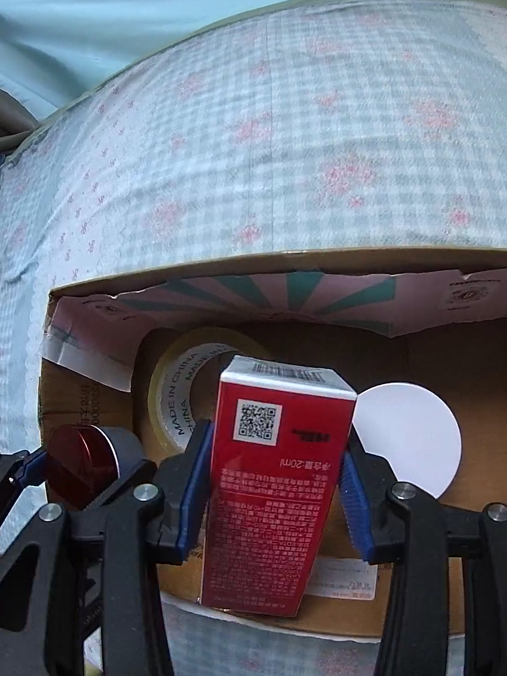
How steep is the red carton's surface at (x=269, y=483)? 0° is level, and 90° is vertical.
21 degrees
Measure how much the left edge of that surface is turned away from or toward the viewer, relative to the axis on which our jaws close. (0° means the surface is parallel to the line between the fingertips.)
2 degrees away from the viewer
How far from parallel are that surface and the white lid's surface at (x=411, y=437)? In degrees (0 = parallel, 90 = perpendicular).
23 degrees
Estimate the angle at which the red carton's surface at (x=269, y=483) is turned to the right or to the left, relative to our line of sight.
2 degrees to the left
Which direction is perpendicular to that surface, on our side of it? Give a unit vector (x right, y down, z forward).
[-0.08, 0.02, -1.00]
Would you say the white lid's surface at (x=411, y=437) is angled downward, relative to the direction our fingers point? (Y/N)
N
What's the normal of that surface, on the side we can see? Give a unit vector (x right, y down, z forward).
[-0.43, -0.14, -0.89]
